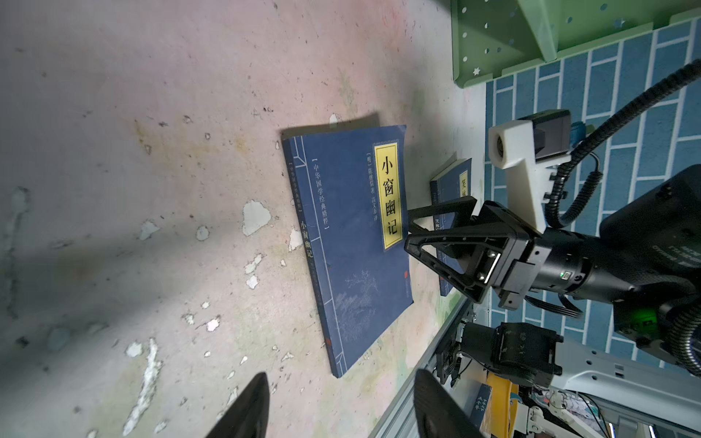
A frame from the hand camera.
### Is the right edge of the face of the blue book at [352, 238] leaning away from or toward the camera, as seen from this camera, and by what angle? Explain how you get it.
Normal (right, down, forward): x=0.71, y=0.06, z=-0.70
Result: away by 46 degrees

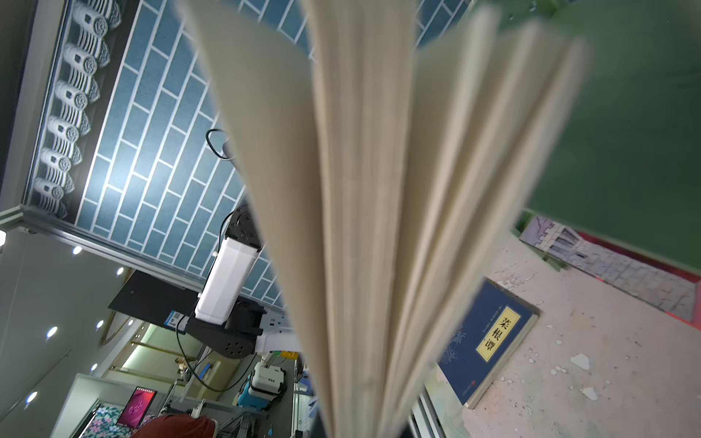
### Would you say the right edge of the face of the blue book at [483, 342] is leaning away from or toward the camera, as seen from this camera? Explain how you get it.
Normal (right, down, forward): x=-0.83, y=-0.48, z=-0.26
Result: toward

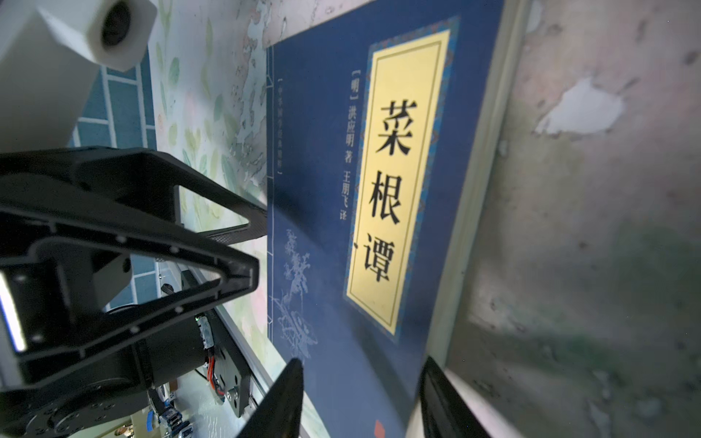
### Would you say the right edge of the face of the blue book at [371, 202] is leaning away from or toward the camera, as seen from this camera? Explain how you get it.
Normal (right, down, forward): x=-0.71, y=0.06, z=-0.70
Result: toward

